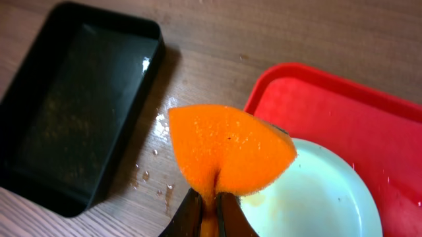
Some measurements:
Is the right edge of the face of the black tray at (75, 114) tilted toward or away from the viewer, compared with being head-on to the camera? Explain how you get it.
Normal (right, down, forward): x=-0.13, y=-0.23, z=-0.97
Result: toward
